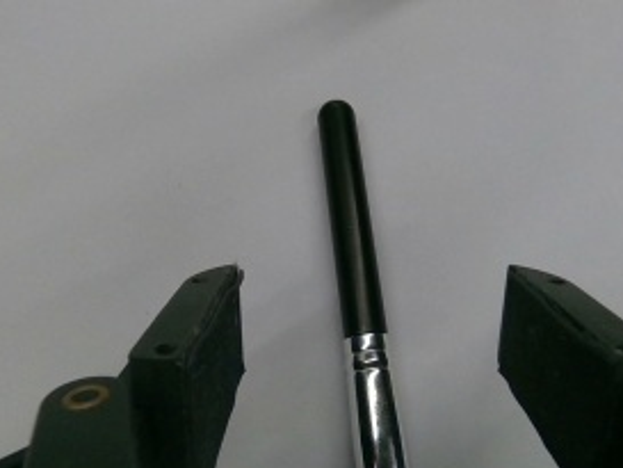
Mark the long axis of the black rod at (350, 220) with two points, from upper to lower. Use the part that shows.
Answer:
(332, 101) and (366, 334)
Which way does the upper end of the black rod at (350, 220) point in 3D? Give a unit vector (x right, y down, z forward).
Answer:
[-0.11, -0.93, 0.36]
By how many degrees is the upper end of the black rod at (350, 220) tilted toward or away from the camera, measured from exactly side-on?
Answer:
23 degrees away
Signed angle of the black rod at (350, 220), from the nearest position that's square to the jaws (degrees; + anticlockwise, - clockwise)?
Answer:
8
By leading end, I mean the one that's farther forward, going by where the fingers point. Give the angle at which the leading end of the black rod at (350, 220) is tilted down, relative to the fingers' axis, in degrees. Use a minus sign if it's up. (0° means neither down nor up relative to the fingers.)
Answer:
-56
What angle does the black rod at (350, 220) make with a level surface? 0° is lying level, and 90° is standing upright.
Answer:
0 degrees
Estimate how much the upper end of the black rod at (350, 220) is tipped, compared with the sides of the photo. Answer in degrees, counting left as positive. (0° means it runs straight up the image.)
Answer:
8
